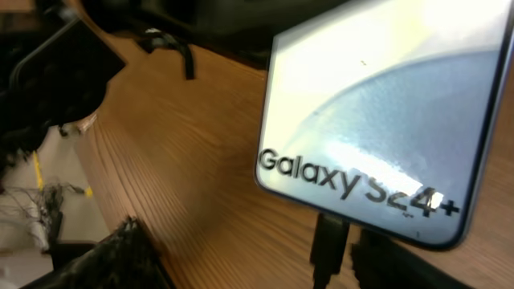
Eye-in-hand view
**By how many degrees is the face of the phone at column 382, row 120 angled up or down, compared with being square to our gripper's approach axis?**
25 degrees up.

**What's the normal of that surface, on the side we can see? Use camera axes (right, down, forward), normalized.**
(-0.51, -0.01, -0.86)

